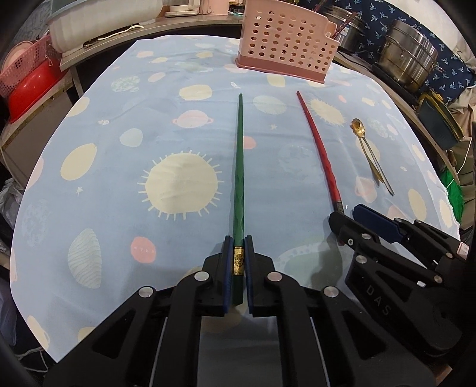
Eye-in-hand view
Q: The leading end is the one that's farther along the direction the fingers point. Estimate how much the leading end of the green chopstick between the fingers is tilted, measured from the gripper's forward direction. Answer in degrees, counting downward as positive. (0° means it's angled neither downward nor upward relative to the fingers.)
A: -43
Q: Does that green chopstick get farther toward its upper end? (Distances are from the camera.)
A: yes
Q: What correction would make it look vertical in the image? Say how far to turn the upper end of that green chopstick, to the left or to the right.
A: turn it 1 deg to the left
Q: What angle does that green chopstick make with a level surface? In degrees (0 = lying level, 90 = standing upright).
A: 3 deg
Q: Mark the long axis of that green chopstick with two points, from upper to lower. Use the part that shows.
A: (240, 93) and (237, 305)
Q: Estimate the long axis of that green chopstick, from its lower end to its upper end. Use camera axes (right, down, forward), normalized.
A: (0.02, -0.85, 0.53)
